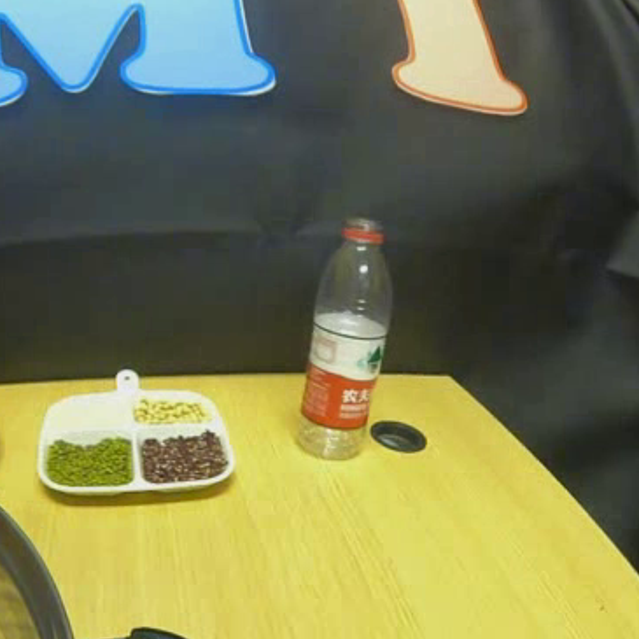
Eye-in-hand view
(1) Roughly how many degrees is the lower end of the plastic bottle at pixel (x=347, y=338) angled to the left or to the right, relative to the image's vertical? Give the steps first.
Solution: Ends: lower (x=324, y=458); upper (x=361, y=218)
Result: 9° left
